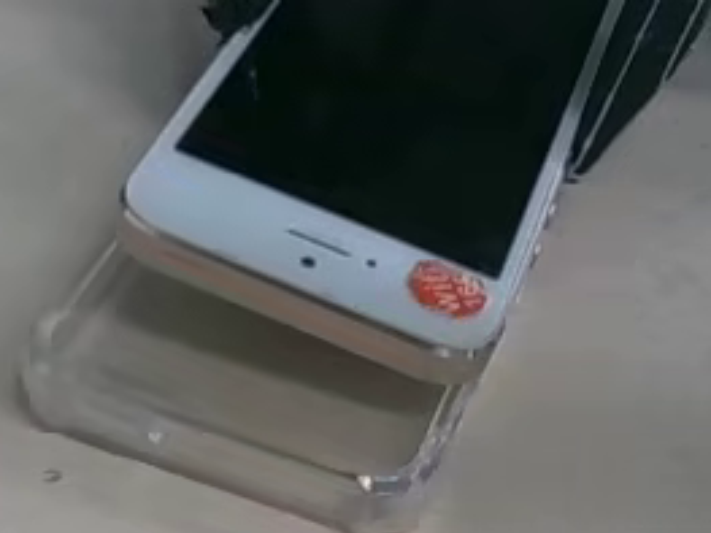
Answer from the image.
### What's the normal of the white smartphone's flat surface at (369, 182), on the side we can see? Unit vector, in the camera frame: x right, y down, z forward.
[0.14, -0.73, -0.67]

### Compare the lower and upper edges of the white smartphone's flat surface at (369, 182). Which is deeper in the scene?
upper

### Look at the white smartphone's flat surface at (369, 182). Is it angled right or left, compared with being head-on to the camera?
right

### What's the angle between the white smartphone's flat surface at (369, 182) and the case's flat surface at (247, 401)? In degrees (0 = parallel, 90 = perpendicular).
2°

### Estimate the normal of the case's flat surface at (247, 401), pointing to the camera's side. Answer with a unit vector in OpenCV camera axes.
[0.12, -0.74, -0.66]

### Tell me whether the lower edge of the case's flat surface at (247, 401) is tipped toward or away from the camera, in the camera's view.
toward

